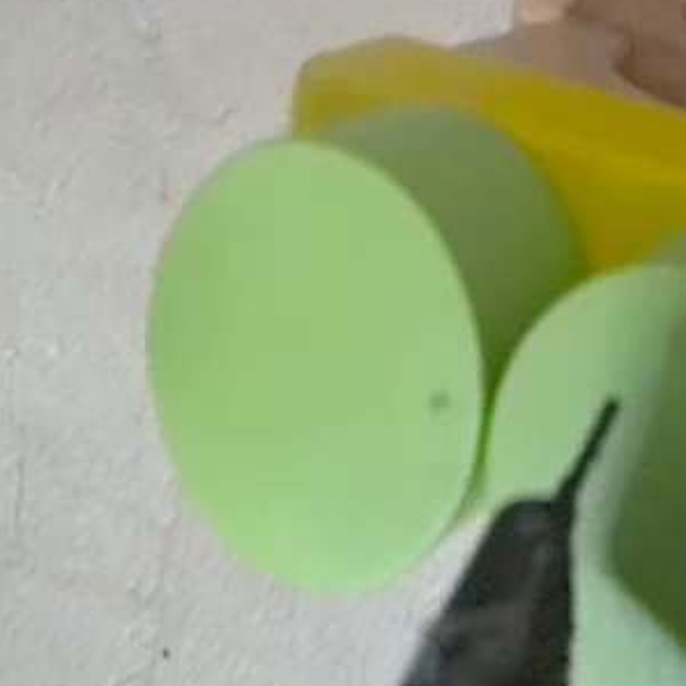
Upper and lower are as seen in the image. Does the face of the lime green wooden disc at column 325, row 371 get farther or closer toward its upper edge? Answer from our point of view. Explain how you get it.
Normal (right, down, forward): x=-0.60, y=0.25, z=-0.75
Result: Closer.
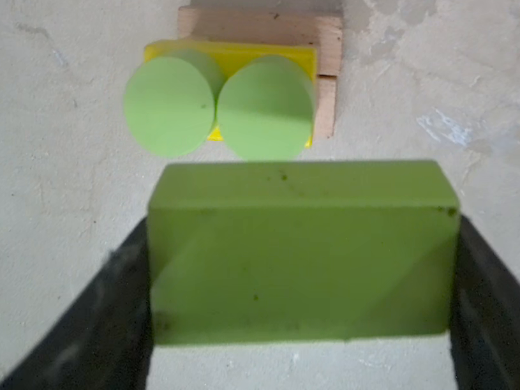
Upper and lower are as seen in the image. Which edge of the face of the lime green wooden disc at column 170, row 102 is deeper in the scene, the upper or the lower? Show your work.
Normal (right, down, forward): x=-0.21, y=0.43, z=-0.88
Result: The lower edge.
